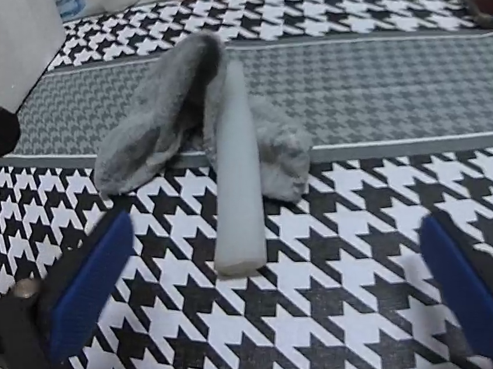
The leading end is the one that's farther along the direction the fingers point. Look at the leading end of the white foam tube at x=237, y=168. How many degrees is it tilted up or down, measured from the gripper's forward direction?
up by 36 deg
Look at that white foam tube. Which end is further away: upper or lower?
the upper end
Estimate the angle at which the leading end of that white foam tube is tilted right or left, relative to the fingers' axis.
left by 7 deg
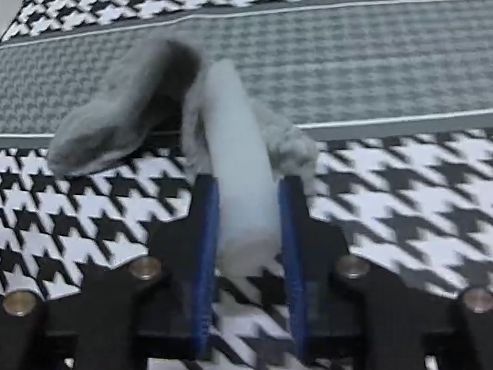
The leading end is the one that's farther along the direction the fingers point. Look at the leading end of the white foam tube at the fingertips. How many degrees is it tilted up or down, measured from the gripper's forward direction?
up by 24 deg
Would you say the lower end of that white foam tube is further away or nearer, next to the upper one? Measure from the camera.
nearer
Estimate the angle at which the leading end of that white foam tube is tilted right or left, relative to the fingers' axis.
left by 9 deg
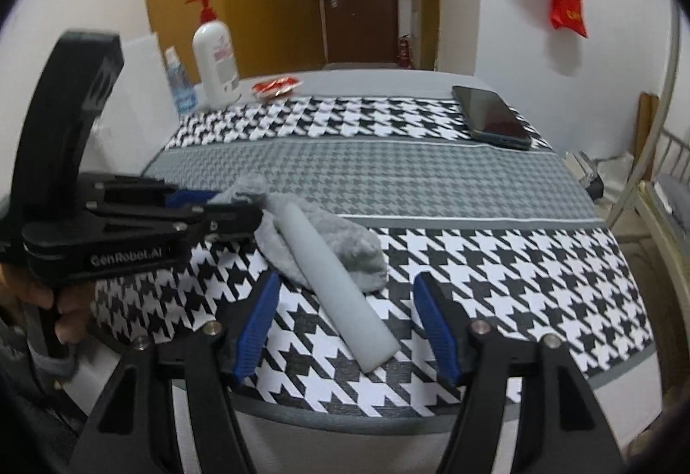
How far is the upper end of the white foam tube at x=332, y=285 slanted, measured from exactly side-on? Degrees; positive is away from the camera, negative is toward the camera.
26
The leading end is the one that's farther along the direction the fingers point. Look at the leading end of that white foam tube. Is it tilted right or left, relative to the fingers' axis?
left
